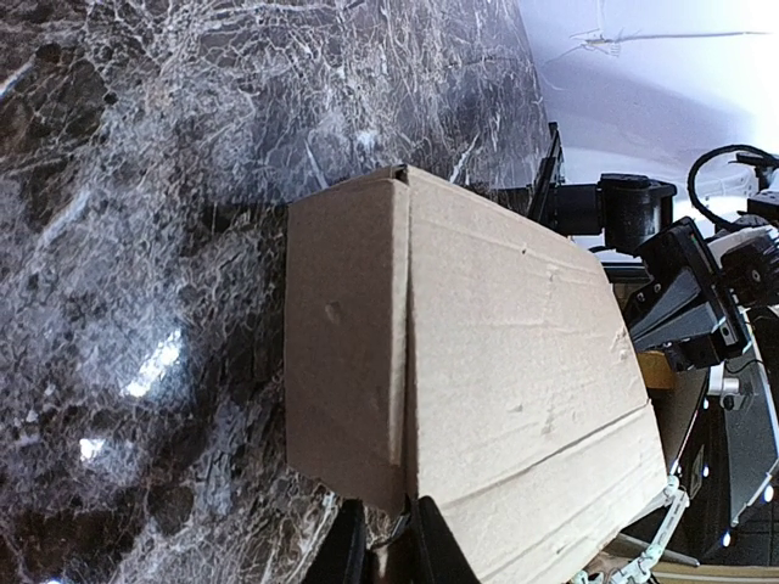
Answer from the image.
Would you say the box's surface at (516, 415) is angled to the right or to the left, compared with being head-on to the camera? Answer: right
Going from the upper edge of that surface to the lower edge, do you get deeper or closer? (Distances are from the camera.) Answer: closer
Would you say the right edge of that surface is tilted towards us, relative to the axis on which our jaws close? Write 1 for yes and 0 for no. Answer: 0
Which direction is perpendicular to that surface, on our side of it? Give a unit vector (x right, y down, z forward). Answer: x=0.63, y=-0.28, z=-0.73
